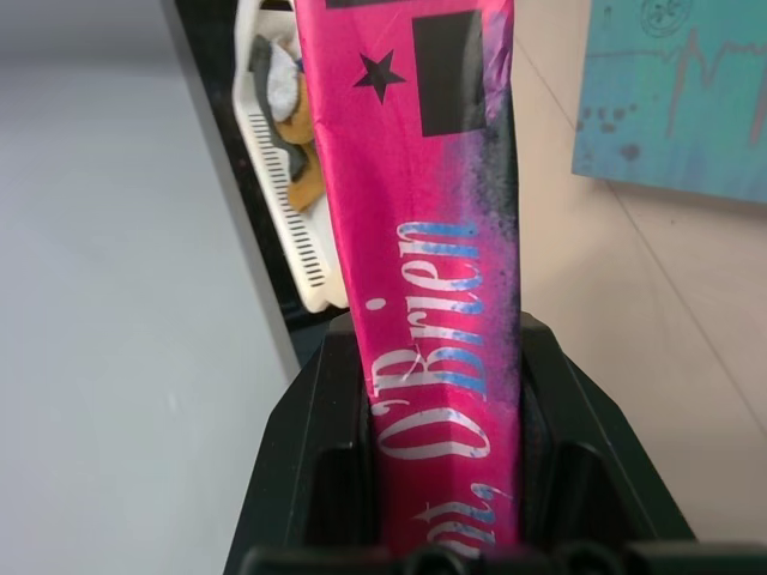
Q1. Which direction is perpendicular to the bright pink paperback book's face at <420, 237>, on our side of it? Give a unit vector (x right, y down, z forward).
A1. x=-0.05, y=0.18, z=-0.98

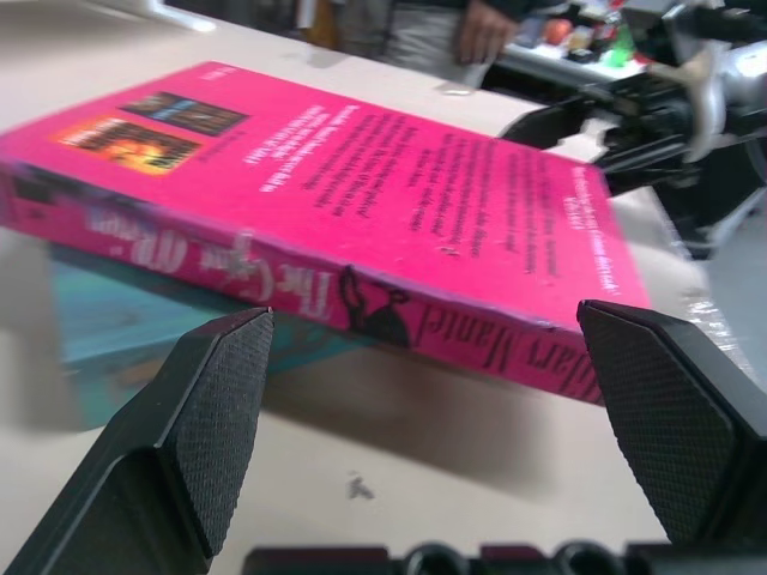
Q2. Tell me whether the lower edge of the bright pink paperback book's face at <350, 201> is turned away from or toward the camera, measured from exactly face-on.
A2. toward the camera

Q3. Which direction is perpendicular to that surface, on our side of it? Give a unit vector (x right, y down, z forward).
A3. x=0.20, y=-0.77, z=-0.61

